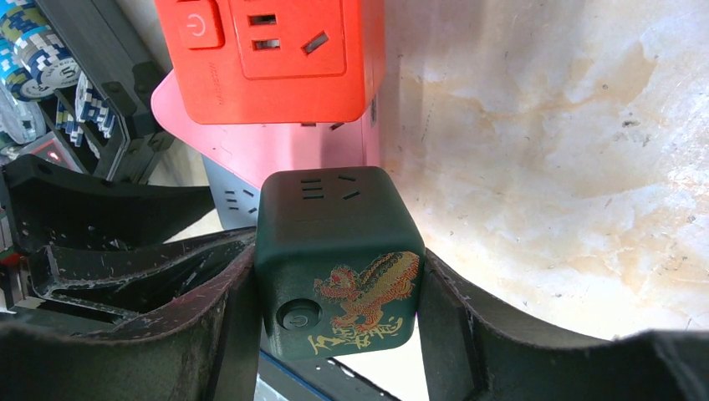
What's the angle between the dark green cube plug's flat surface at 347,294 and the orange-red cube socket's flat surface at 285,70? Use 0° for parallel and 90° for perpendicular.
12 degrees

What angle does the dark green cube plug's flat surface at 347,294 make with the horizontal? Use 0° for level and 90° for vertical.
40 degrees

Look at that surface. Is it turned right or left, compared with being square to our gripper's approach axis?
right

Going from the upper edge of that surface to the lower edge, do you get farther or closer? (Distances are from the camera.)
farther

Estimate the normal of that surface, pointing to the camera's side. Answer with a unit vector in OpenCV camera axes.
(0.14, 0.47, -0.87)

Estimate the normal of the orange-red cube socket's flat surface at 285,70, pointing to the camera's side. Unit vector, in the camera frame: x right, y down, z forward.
(-0.04, 0.58, -0.82)

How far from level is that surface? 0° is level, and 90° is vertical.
30 degrees

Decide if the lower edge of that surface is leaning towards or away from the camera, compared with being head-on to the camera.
away

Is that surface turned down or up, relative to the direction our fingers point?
up

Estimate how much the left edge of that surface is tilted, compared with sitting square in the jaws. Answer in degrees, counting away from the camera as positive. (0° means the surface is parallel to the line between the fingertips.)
3

